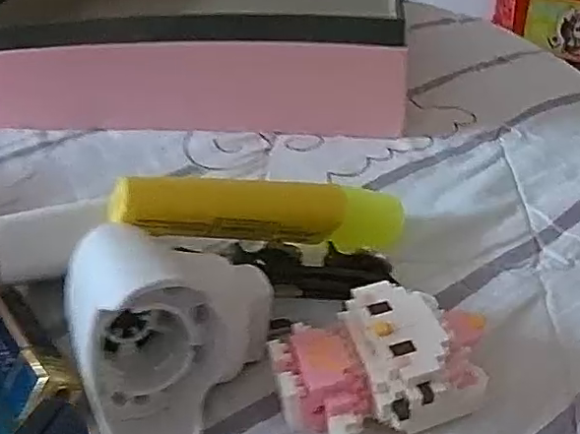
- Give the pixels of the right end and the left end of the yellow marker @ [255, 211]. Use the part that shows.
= [403, 220] and [108, 204]
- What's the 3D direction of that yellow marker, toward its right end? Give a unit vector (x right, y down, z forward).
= [0.87, 0.05, 0.49]
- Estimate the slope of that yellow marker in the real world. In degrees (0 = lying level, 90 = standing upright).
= 20 deg.
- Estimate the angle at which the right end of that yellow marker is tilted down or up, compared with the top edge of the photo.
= 3 deg down.
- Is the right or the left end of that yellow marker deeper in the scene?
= Right.
